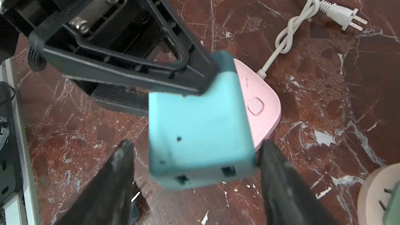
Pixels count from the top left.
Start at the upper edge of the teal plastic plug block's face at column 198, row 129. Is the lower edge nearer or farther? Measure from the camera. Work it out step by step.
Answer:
Normal (right, down, forward): (-0.18, -0.31, -0.93)
Result: nearer
